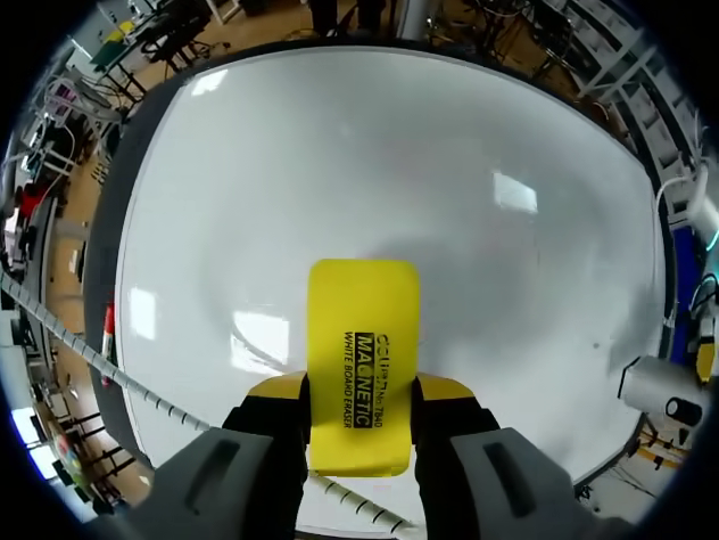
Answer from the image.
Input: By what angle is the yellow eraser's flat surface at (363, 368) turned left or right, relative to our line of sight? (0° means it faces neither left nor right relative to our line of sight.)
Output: Right by 1°
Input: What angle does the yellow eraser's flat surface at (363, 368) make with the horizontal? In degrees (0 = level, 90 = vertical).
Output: 5°
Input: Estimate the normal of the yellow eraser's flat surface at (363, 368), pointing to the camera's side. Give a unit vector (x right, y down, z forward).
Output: x=0.01, y=-0.17, z=-0.98
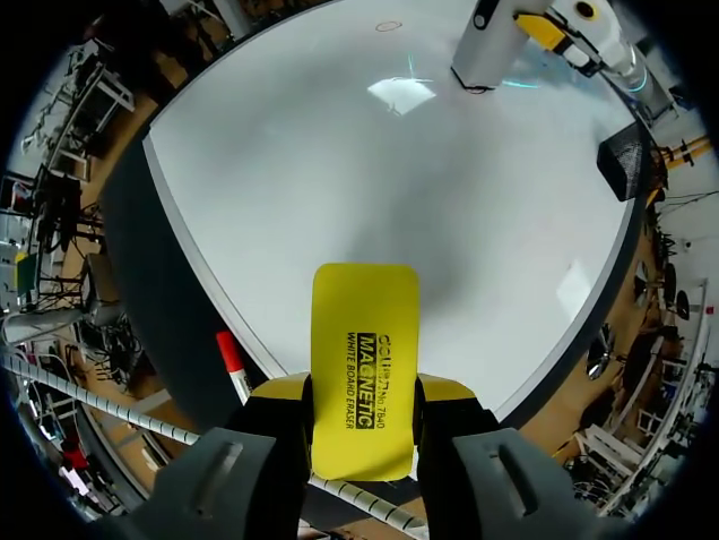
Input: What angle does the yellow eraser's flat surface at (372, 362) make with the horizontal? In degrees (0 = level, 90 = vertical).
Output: 15°
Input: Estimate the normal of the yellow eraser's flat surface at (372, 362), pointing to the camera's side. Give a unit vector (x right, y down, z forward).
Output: x=0.04, y=-0.29, z=-0.96
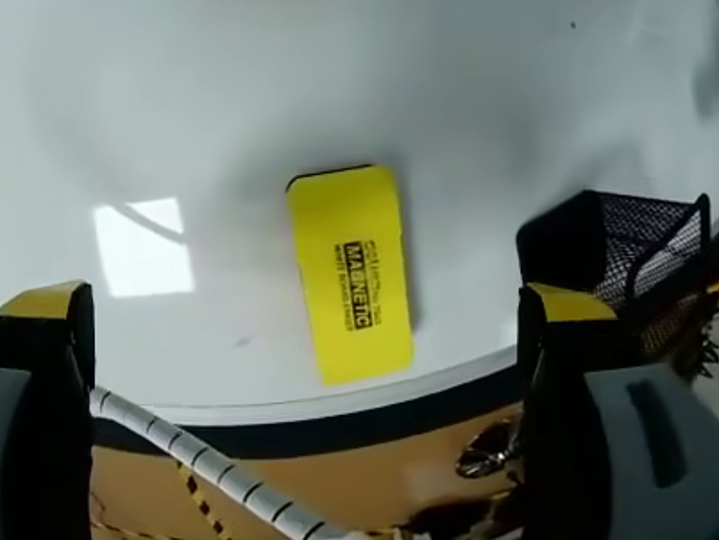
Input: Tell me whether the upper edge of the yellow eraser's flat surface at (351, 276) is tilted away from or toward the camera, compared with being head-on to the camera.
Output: Toward
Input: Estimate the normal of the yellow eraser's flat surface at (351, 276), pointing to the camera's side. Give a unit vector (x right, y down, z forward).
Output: x=0.15, y=0.31, z=-0.94
